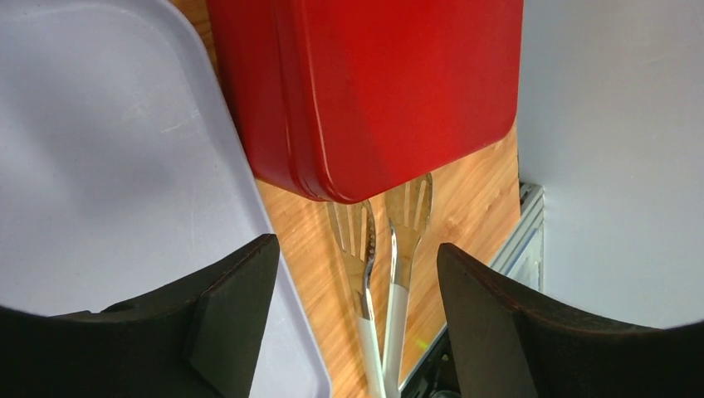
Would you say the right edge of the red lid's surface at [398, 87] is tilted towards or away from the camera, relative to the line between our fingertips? away
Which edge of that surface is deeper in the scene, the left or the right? right
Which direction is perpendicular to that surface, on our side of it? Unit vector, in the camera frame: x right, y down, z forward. x=0.68, y=0.20, z=-0.71
